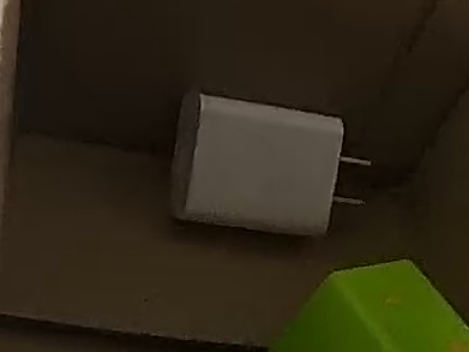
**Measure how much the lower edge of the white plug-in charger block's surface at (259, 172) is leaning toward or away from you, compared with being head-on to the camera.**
7° away from me

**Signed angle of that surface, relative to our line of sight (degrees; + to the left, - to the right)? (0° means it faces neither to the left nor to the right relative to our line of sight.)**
-17

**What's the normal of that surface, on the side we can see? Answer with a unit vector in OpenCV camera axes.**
(0.26, 0.11, -0.96)

